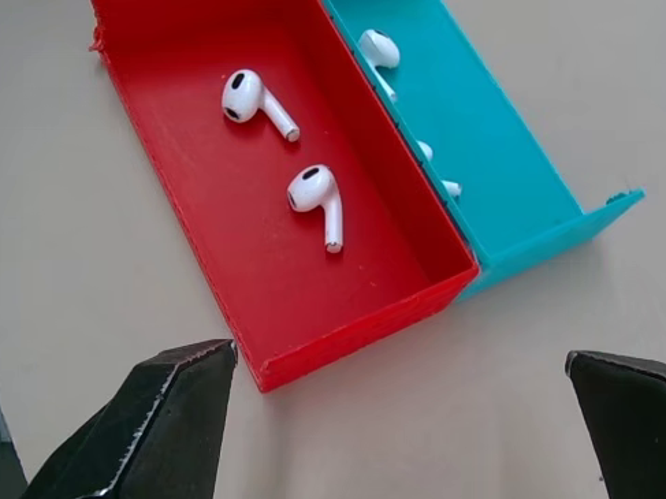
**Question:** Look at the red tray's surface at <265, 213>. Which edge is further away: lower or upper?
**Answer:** upper

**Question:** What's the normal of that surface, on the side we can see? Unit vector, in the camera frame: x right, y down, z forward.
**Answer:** [0.14, -0.47, -0.87]

